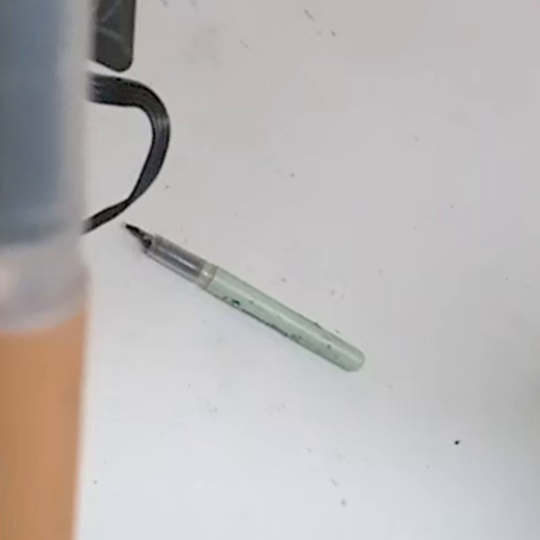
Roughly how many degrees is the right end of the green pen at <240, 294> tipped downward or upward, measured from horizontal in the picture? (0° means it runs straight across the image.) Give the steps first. Ends: right <363, 364>; left <126, 230>
Result: downward by 30°
